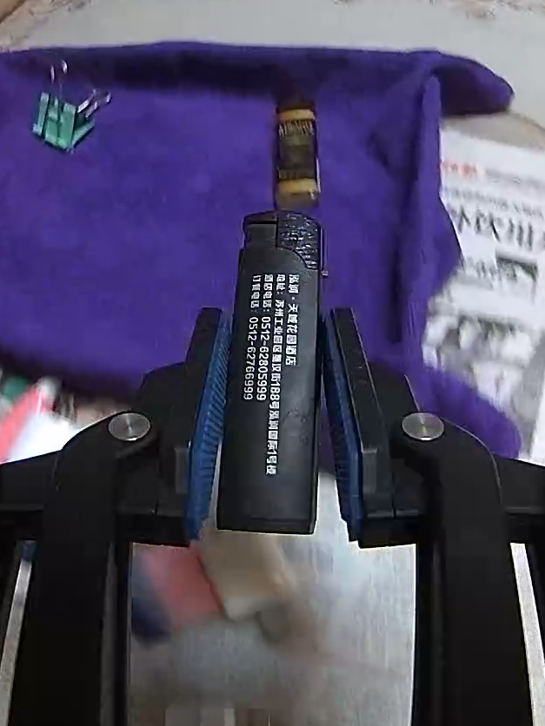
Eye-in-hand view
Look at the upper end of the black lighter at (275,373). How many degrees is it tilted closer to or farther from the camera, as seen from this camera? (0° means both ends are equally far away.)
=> 19 degrees farther from the camera.
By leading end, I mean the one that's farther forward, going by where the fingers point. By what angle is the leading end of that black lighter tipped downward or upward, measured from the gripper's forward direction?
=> 38 degrees upward.
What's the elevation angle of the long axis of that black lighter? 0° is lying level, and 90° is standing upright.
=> 5 degrees.
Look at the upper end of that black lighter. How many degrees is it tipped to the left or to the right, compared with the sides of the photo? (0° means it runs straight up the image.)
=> 4 degrees to the right.
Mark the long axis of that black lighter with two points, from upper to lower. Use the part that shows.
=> (285,210) and (264,534)
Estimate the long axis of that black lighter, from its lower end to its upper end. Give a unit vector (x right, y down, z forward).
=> x=0.06, y=-0.95, z=0.31
